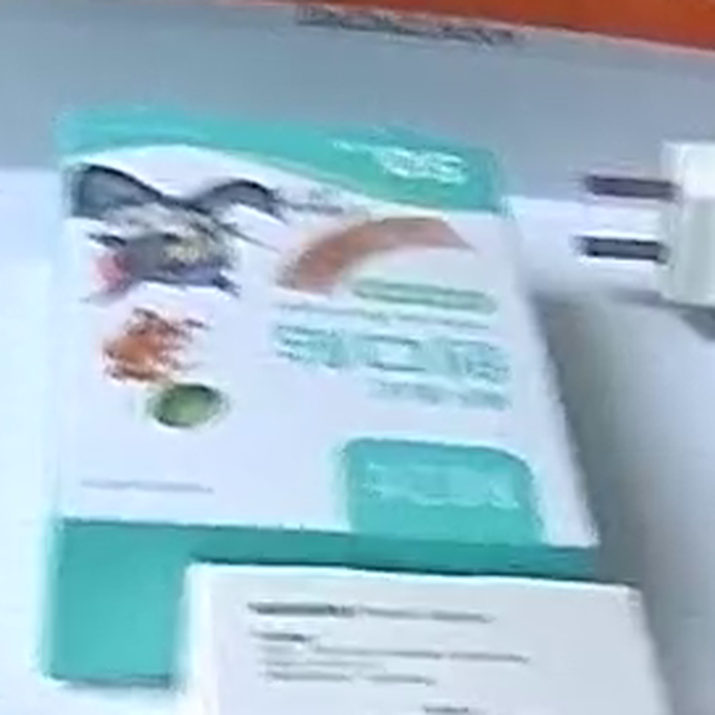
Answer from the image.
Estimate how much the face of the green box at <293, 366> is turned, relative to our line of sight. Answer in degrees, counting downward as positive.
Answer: -52
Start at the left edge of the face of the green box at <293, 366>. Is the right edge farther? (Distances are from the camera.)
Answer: yes
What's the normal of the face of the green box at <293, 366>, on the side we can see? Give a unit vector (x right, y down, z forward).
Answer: x=0.17, y=-0.78, z=-0.60
